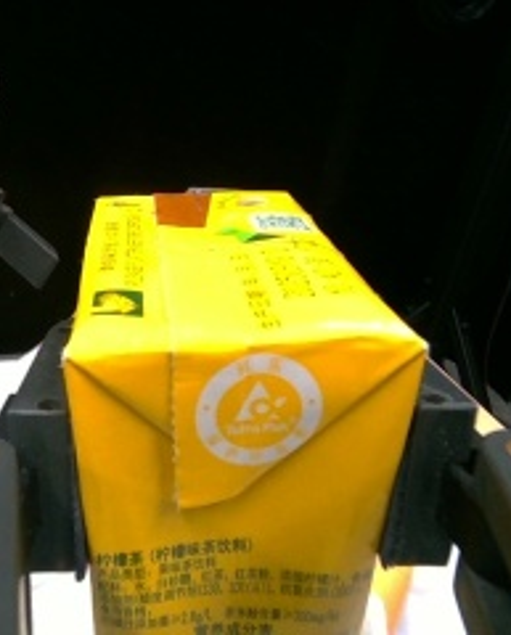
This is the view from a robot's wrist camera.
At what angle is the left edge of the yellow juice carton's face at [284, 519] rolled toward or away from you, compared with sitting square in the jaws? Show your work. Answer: Normal (right, down, forward): [0.23, 0.40, -0.89]
Line between the fingertips: [0.99, 0.01, 0.16]
Result: 5° toward me
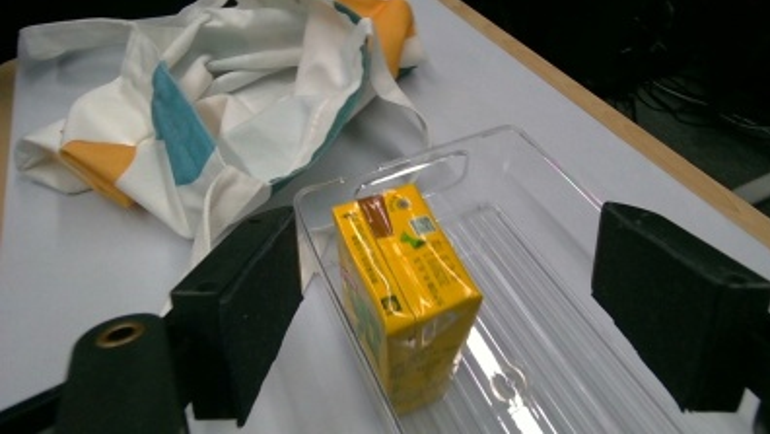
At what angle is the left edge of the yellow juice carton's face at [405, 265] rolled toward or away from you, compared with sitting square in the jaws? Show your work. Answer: Normal (right, down, forward): [-0.02, -0.63, -0.78]
Line between the fingertips: [1.00, 0.01, -0.06]
Result: 1° toward me
